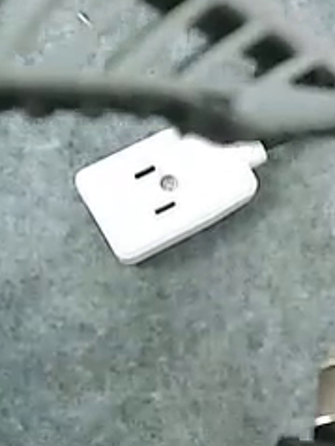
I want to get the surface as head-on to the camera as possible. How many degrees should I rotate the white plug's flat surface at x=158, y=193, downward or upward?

turn it downward by 12°

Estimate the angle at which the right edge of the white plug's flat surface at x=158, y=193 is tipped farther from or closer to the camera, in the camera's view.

closer to the camera by 2°

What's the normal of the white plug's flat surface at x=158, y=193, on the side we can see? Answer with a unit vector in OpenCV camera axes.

[-0.02, -0.17, -0.98]

